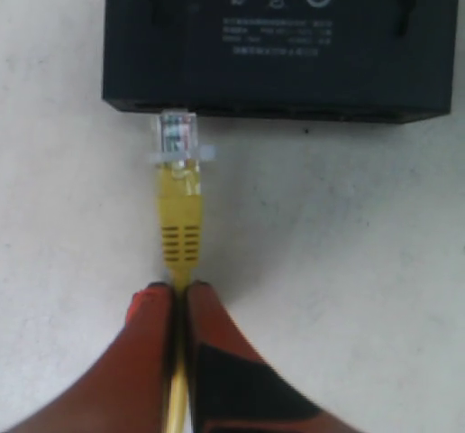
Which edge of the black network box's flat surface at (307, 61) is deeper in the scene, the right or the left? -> Right
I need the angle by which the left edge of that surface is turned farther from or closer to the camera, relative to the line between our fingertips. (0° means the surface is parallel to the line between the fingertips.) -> Farther by 2 degrees
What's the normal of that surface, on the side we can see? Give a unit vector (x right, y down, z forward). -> (0.10, 0.10, -0.99)
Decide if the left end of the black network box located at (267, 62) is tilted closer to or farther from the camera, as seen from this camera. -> Closer
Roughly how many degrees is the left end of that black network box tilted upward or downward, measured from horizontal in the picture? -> Up by 1 degree
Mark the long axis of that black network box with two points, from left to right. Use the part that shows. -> (102, 59) and (459, 64)
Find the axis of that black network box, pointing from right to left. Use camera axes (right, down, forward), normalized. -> (-1.00, -0.03, -0.09)
